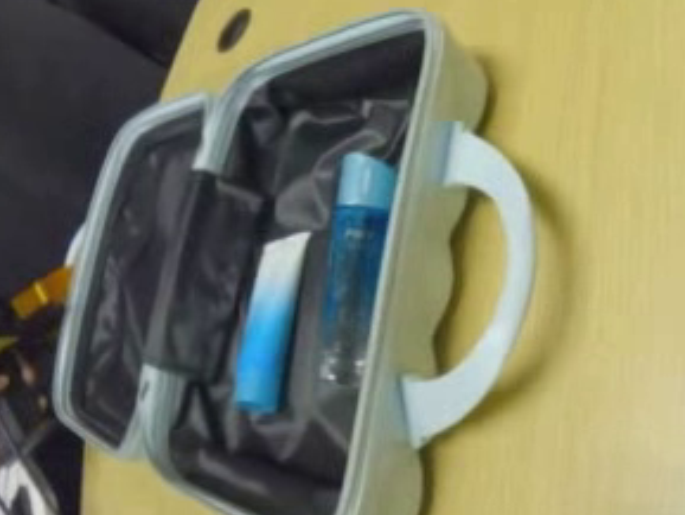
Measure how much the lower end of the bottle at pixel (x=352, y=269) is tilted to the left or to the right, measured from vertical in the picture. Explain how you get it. Ends: lower (x=338, y=385); upper (x=370, y=153)
Result: left by 8°
